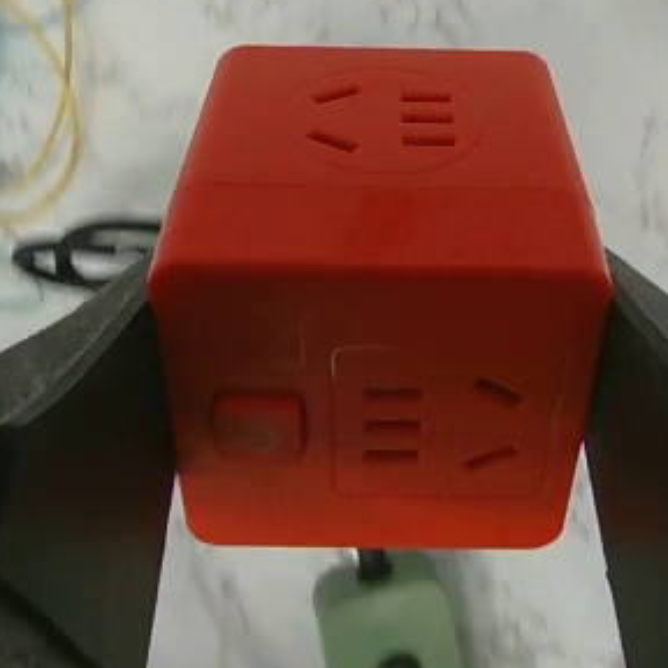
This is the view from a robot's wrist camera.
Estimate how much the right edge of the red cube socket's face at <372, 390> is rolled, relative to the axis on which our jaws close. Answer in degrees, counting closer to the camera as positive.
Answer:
0
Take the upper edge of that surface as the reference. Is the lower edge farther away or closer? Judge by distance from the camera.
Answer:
farther away
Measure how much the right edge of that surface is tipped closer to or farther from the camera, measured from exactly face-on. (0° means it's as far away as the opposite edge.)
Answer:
1 deg closer
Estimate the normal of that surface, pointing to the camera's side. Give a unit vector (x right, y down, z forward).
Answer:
(-0.05, 0.67, -0.74)
